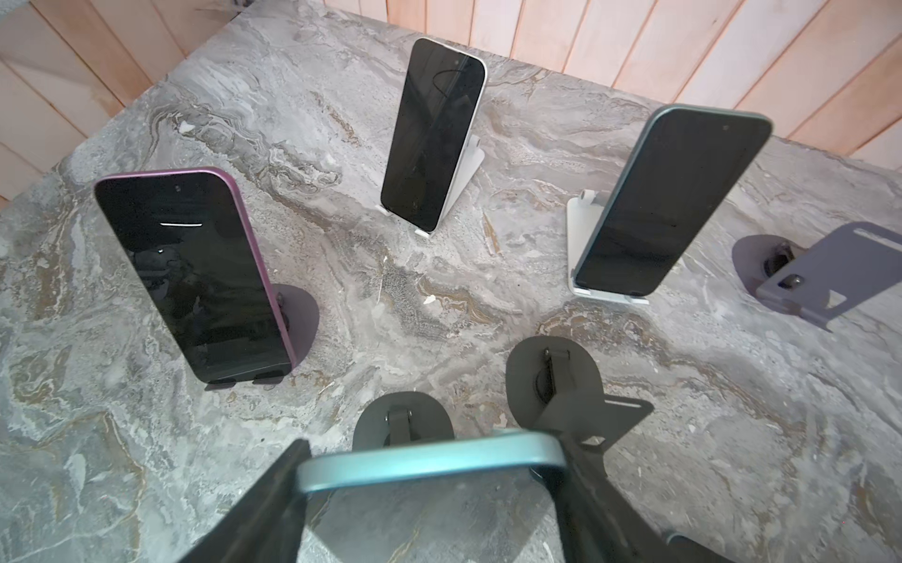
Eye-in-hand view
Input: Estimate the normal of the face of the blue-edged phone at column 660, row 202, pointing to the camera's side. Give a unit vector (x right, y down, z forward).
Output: x=-0.12, y=0.68, z=-0.72
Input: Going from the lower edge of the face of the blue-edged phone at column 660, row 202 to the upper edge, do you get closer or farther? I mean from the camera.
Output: closer
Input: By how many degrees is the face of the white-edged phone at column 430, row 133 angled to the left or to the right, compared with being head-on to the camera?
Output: left by 26 degrees
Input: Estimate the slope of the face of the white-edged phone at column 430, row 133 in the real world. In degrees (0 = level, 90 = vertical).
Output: 56 degrees
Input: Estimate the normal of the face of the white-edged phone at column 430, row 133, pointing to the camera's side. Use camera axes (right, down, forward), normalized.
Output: x=-0.38, y=0.41, z=-0.83
